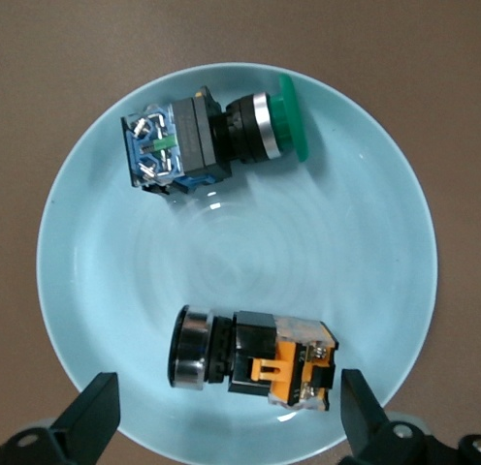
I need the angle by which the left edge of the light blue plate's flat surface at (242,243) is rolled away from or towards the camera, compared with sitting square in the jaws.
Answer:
away from the camera by 7 degrees
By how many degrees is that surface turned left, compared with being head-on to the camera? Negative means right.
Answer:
9
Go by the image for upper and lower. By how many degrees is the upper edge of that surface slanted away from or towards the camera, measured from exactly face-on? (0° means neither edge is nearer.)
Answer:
0 degrees
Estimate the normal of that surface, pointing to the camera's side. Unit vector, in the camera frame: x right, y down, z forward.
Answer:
[-0.17, -0.03, -0.99]
